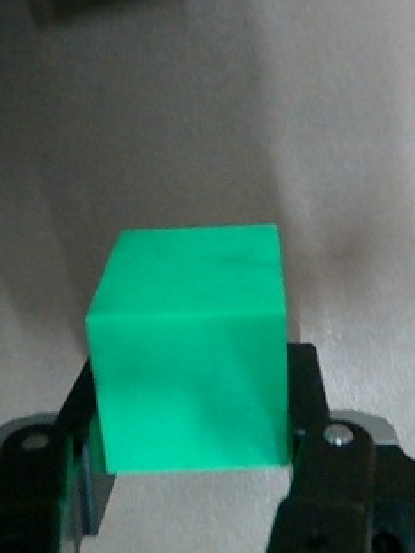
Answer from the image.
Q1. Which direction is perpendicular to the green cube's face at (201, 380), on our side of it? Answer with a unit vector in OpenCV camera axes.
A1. (-0.05, 0.34, -0.94)

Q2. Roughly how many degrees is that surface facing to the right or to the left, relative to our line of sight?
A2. left by 4 deg

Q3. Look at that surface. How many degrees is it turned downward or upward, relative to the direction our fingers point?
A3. down by 1 deg

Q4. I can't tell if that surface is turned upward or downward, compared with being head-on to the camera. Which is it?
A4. down

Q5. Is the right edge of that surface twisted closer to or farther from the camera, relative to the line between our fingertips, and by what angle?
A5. 0 deg

